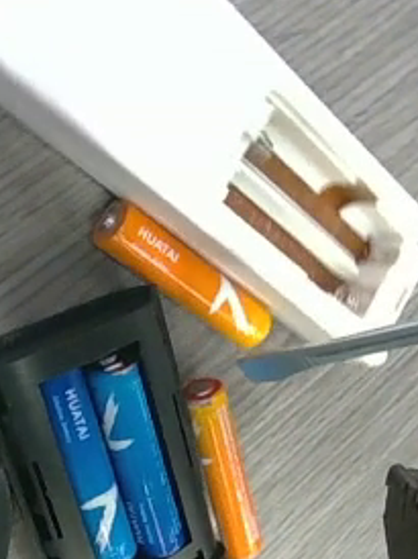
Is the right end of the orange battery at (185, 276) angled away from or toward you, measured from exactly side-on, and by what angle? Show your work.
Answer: Ends: right (266, 336); left (102, 214)
Axis, left to right (right, down, forward): (0.72, 0.53, 0.45)
Result: 26° away
